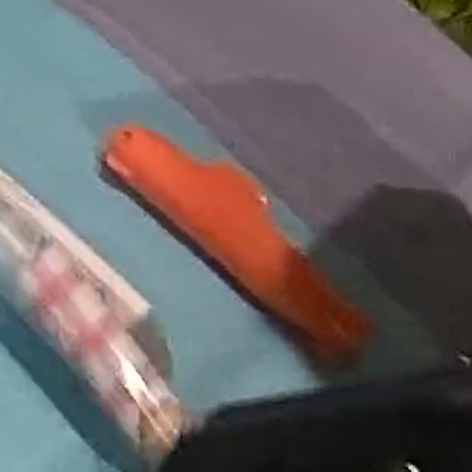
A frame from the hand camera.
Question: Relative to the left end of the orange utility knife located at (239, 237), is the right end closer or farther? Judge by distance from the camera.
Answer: closer

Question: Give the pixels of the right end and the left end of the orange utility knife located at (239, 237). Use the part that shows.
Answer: (356, 352) and (114, 129)

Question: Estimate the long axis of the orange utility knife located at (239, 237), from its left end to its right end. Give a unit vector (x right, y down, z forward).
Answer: x=0.74, y=0.65, z=-0.19

